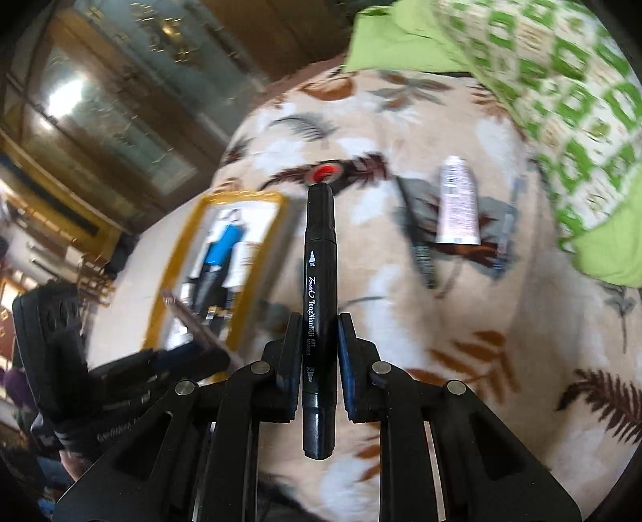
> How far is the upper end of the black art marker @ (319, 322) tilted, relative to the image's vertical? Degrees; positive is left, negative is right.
-1
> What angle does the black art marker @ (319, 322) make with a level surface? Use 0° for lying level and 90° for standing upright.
6°
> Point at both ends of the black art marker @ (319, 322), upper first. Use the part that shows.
(320, 182) and (317, 459)
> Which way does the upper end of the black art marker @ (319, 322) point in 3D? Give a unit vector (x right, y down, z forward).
(0.01, -0.95, 0.32)
